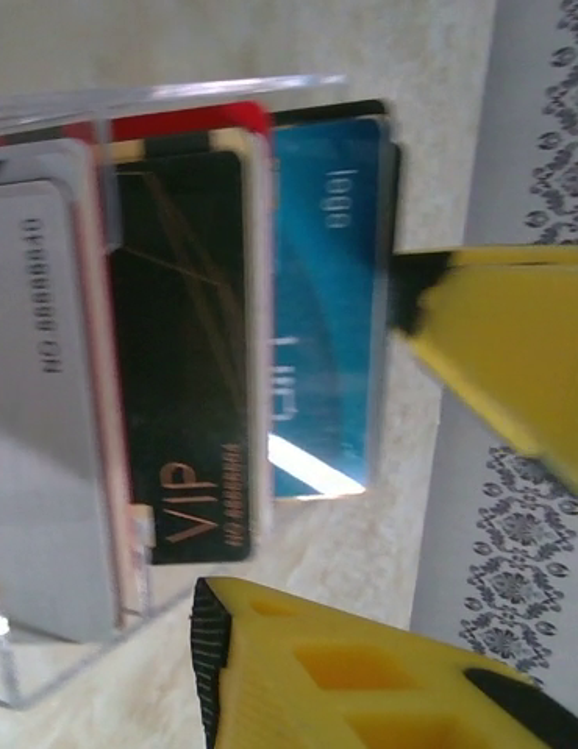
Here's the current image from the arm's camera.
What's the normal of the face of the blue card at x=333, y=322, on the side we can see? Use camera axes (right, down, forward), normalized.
[0.34, 0.34, -0.88]
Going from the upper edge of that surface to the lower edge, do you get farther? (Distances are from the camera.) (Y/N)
Y
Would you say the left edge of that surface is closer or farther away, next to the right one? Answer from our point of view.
Closer.
